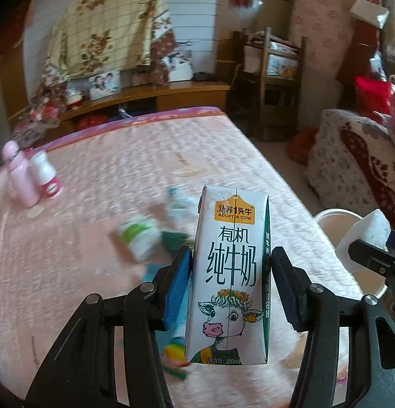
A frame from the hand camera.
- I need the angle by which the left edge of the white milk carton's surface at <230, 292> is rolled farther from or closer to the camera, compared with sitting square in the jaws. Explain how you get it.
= Normal (right, down, forward): (-0.02, -0.49, -0.87)
Line between the fingertips: (0.99, 0.01, -0.16)
Result: 7° closer to the camera
